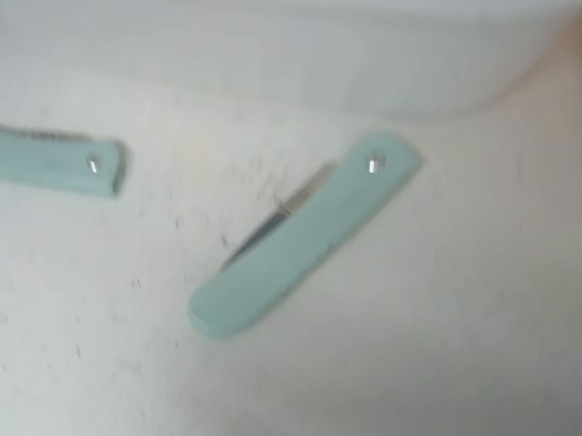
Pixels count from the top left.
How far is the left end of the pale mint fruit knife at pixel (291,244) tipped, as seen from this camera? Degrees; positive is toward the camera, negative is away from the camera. 20
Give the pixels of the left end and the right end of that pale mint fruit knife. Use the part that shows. (199,332) and (403,139)
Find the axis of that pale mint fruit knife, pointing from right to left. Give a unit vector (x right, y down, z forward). (-0.68, 0.64, -0.35)
